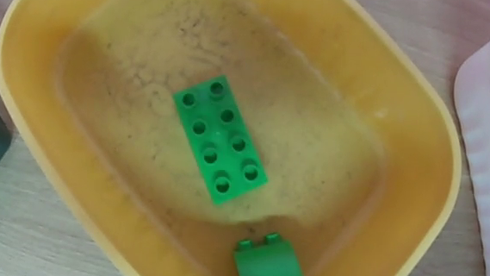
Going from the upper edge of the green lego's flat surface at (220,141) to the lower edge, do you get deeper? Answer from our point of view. no
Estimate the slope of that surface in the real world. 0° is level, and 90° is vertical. 3°
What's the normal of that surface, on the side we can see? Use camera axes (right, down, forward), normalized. x=0.03, y=-0.20, z=-0.98
